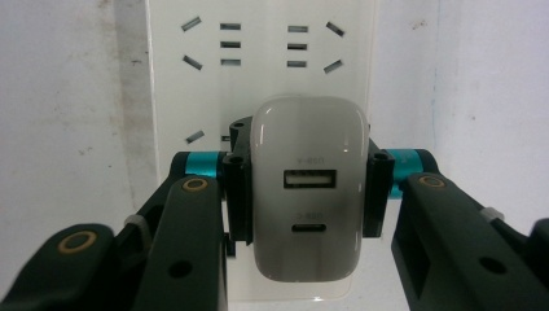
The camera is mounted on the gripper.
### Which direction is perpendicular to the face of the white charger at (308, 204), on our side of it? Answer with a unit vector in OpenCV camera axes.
[-0.03, 0.19, -0.98]

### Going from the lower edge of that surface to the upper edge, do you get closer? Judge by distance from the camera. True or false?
true

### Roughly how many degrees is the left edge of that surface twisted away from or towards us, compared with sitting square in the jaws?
away by 2°

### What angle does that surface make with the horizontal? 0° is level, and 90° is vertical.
5°

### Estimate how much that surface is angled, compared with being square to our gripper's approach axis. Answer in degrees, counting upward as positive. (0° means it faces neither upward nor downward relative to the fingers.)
7

